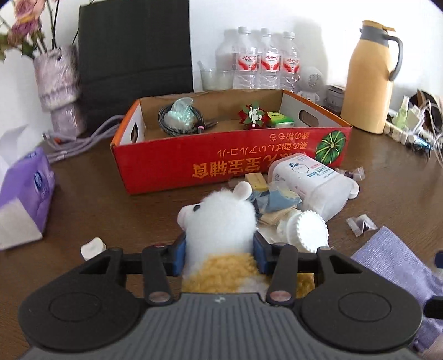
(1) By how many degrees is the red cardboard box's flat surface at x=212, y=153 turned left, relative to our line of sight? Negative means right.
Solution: -14
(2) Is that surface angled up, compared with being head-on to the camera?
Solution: no
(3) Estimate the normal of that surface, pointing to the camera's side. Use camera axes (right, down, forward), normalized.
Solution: x=0.24, y=0.61, z=-0.76
